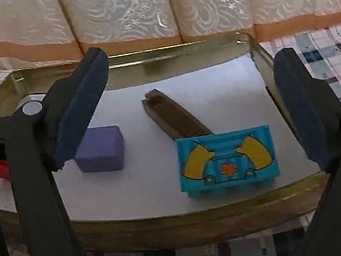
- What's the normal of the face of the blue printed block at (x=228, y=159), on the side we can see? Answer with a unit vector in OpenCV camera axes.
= x=-0.19, y=-0.21, z=-0.96
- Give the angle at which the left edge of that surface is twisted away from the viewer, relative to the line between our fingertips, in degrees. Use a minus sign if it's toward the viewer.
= 8
